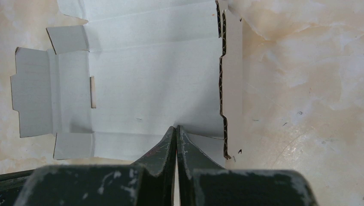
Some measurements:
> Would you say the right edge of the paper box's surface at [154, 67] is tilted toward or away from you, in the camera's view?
Toward.
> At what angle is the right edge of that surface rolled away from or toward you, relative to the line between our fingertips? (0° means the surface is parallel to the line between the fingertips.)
19° toward.
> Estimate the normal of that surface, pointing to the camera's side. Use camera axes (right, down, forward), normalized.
x=-0.31, y=0.07, z=-0.95
